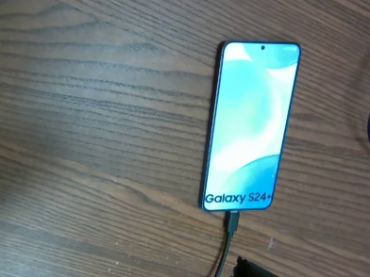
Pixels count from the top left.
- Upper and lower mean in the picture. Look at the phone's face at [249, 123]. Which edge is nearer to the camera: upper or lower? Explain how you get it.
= Normal (right, down, forward): x=0.43, y=0.16, z=-0.89
Result: upper
